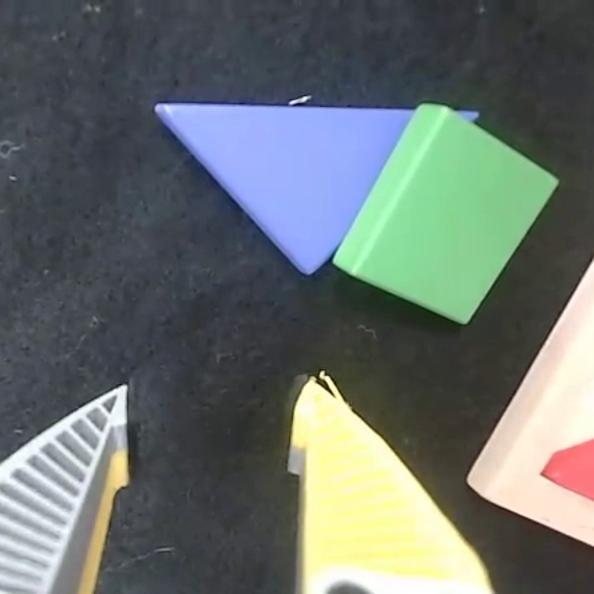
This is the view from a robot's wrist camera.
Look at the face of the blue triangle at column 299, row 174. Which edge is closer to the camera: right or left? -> The left edge
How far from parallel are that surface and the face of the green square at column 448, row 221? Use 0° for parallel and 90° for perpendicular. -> 8 deg
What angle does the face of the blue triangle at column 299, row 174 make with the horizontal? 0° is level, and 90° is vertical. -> 2 deg
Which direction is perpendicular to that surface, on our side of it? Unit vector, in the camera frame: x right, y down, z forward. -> [0.18, 0.19, -0.96]
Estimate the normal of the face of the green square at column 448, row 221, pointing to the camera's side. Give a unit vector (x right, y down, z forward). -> [0.30, 0.26, -0.92]
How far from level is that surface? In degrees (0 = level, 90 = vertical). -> 7 deg
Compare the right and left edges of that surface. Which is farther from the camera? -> The right edge
